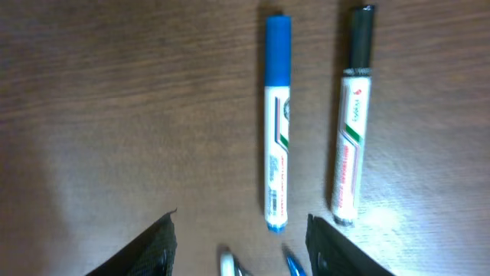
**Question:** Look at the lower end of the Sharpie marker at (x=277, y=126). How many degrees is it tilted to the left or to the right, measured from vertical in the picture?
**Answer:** Left by 1 degree

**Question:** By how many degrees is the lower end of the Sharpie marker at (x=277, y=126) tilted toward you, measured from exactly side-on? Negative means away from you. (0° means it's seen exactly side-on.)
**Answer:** -15

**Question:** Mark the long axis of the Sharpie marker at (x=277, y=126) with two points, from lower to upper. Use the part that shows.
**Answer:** (x=275, y=232) and (x=279, y=15)

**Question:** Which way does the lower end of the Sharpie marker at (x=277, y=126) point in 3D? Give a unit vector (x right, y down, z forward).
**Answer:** (0.02, 0.96, 0.27)

